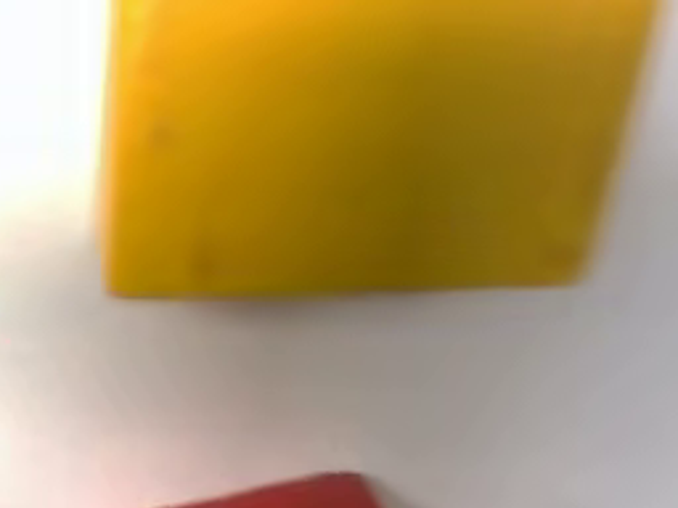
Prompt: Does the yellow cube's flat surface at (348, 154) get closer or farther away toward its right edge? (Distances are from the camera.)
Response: farther away

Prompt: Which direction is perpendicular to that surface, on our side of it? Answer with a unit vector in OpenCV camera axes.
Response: x=0.21, y=0.19, z=-0.96

